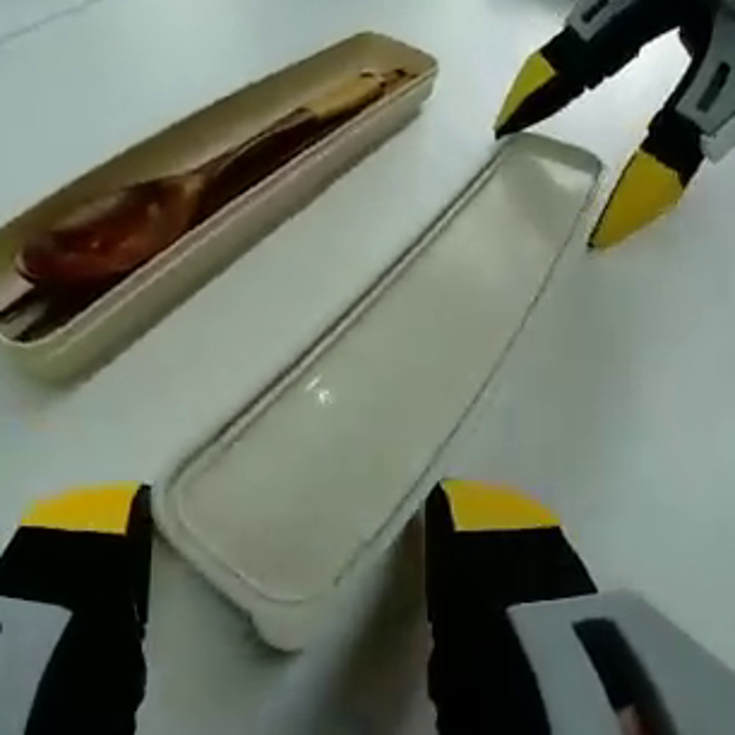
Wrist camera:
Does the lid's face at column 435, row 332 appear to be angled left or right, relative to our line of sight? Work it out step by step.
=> Normal (right, down, forward): [0.20, -0.49, -0.85]
Result: Right.
